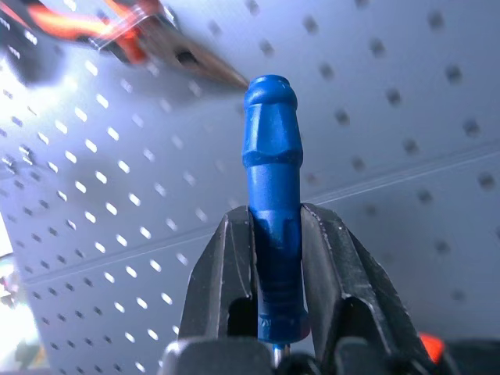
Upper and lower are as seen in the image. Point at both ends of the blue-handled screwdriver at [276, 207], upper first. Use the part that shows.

[269, 75] and [283, 345]

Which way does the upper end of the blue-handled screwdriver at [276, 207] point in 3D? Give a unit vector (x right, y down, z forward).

(-0.05, -0.99, 0.12)

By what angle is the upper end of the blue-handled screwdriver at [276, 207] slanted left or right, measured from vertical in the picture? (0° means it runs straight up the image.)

3° left

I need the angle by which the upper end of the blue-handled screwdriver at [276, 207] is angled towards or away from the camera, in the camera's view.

3° away

